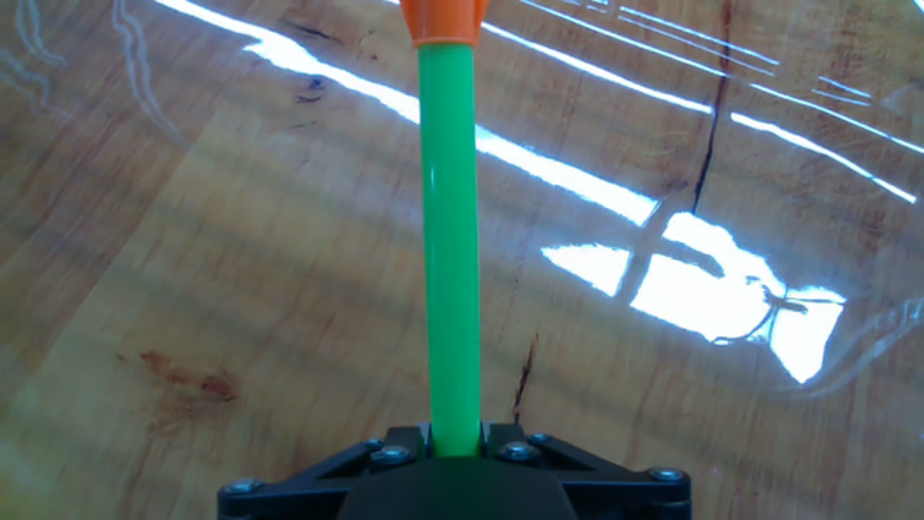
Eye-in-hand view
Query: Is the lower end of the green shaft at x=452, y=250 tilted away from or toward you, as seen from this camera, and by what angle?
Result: away from me by 5 degrees
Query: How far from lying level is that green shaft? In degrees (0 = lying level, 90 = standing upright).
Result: 28 degrees
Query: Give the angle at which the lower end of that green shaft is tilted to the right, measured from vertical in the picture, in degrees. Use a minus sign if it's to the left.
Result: 2
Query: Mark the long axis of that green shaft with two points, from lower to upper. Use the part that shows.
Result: x=457, y=456 and x=446, y=43
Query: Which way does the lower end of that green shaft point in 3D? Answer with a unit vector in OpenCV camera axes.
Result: [0.03, 0.99, 0.10]
